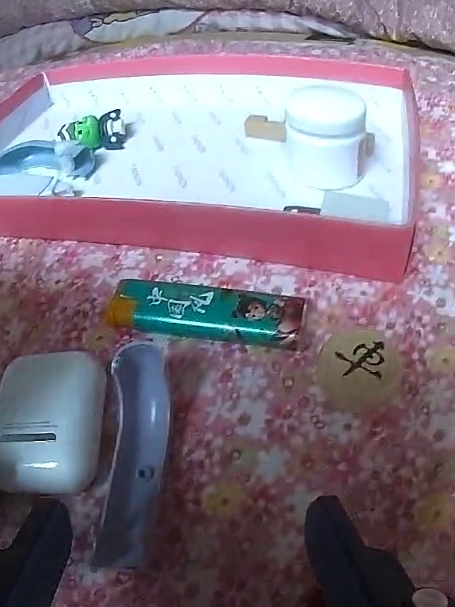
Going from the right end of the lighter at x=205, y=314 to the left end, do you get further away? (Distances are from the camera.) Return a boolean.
true
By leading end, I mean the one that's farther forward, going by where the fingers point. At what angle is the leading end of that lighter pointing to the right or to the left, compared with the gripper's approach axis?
left by 72 degrees
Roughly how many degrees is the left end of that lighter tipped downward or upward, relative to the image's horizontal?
up by 8 degrees
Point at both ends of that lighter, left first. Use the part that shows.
x=106, y=301 and x=302, y=328
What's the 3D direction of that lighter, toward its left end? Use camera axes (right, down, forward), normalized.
x=-0.97, y=-0.13, z=0.22
